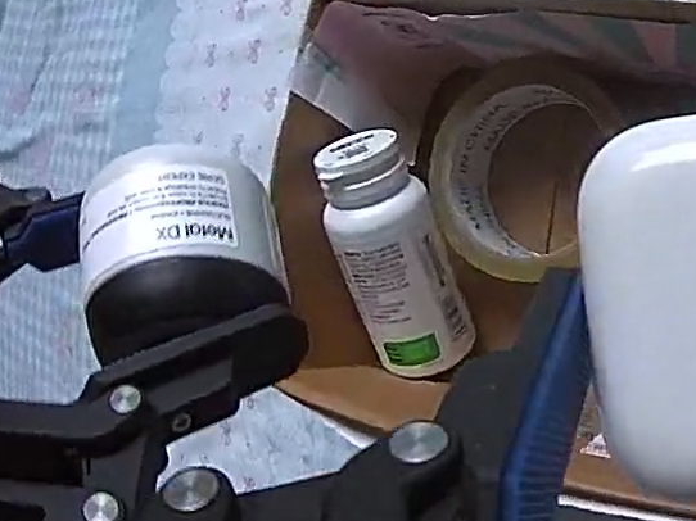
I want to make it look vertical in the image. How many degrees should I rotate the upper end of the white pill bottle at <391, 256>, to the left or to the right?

turn it right by 19°

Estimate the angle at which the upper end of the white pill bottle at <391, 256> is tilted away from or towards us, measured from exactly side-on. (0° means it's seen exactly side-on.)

towards by 19°

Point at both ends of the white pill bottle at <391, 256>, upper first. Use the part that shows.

<353, 133> and <436, 377>

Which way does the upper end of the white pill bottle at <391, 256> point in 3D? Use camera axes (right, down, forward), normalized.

(-0.32, -0.90, -0.30)

